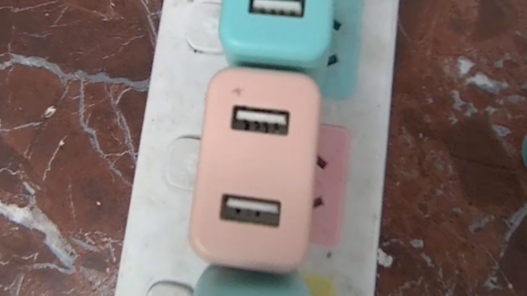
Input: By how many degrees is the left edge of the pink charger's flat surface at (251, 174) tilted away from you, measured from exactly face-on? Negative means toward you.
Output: 5
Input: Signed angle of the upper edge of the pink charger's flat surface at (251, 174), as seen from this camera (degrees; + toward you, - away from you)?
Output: -1
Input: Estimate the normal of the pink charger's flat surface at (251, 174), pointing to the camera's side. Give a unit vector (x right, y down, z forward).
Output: (-0.07, -0.07, -1.00)
